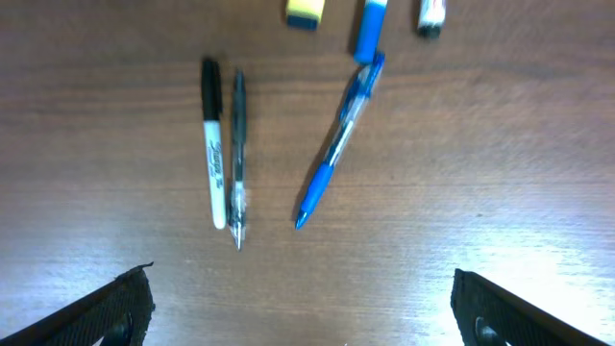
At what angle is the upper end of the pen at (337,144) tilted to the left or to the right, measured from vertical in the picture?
25 degrees right
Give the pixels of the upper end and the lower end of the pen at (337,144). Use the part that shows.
(379,52) and (297,229)
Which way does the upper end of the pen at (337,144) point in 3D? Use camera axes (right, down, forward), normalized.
(0.41, -0.90, -0.13)
